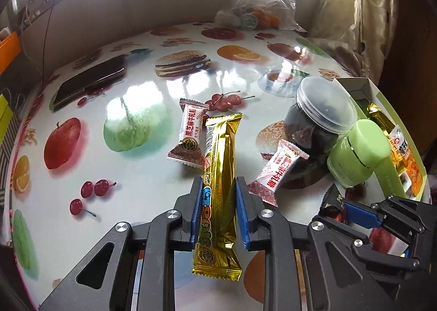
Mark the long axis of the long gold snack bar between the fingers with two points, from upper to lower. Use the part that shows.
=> (223, 112) and (213, 280)
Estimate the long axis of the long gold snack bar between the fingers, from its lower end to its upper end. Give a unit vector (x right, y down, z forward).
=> [0.05, -0.93, 0.36]
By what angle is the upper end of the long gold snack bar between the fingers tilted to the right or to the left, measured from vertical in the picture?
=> To the right by 3°.
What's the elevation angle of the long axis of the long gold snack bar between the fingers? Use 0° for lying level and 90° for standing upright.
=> 7°.
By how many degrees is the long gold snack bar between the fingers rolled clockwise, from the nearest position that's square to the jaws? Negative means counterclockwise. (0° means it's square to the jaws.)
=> 4
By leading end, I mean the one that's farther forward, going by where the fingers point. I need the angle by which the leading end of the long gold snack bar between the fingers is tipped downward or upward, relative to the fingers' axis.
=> Upward by 48°.
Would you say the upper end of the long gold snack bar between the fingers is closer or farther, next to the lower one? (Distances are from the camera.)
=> Farther.
